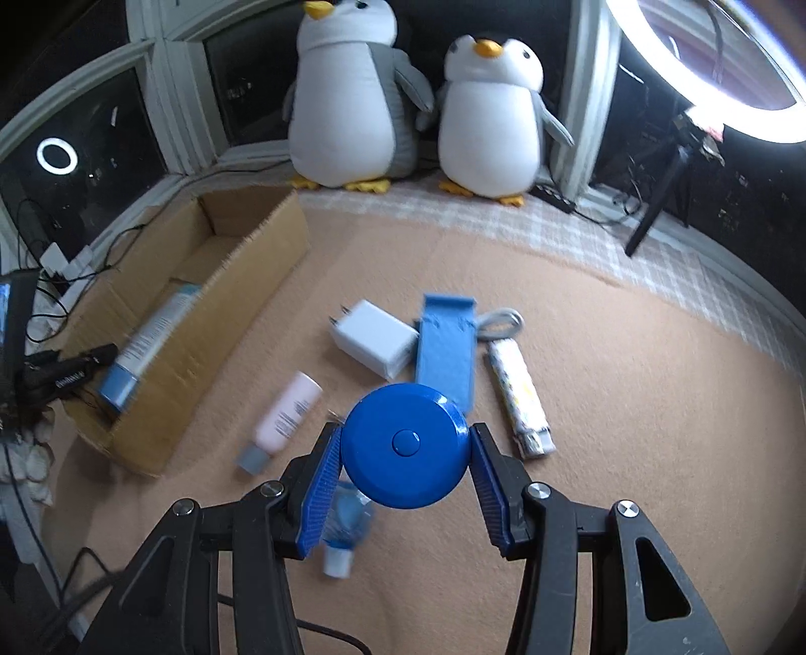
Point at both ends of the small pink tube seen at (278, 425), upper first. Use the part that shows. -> (313, 380) and (245, 470)
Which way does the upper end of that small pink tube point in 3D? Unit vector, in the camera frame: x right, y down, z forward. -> (0.54, -0.71, 0.44)
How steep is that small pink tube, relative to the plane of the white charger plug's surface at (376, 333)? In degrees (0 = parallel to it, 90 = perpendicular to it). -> 4 deg
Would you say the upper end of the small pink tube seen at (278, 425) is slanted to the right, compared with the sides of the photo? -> yes
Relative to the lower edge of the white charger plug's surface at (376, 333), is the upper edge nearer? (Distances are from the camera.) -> no
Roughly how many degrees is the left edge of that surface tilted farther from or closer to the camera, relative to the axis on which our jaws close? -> 1 deg farther
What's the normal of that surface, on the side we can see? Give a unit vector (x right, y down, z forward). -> (-0.01, -0.60, -0.80)
